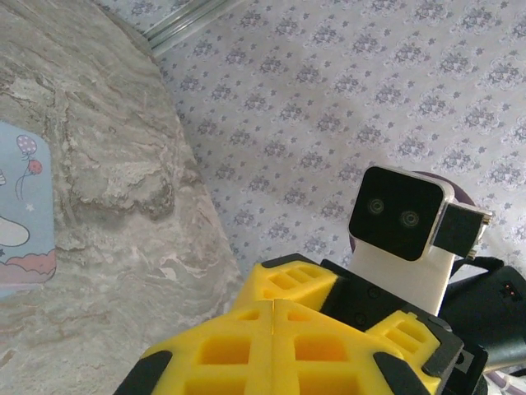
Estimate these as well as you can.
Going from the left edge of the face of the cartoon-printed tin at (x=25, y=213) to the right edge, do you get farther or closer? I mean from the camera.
Farther.

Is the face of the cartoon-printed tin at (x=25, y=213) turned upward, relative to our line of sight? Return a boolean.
True

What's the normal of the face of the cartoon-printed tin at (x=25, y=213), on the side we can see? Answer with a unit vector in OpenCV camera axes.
(0.88, -0.37, -0.30)

